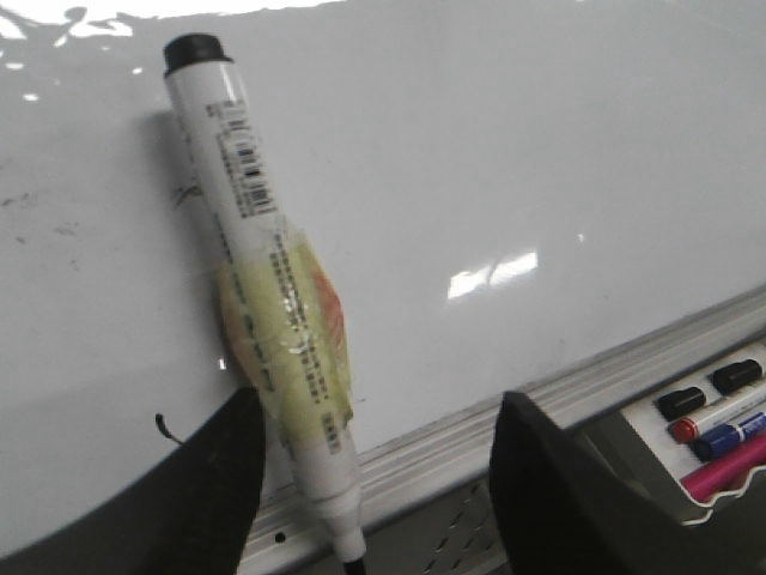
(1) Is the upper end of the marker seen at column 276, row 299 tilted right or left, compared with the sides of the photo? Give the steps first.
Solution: Ends: upper column 185, row 35; lower column 364, row 564
Result: Left.
